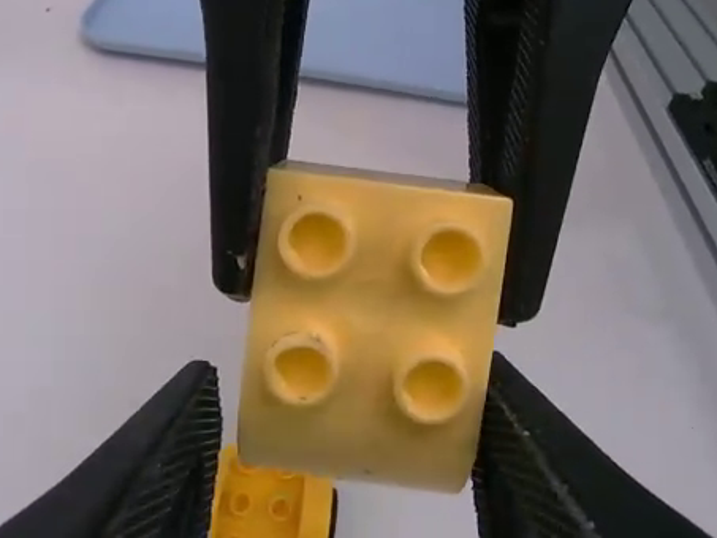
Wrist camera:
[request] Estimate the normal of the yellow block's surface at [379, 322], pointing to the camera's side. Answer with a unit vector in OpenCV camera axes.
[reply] (-0.01, 0.23, -0.97)
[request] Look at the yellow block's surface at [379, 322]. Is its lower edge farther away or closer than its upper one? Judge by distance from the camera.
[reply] Farther away.
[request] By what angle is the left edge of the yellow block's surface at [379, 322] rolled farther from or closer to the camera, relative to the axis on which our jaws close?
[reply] 2 deg farther.
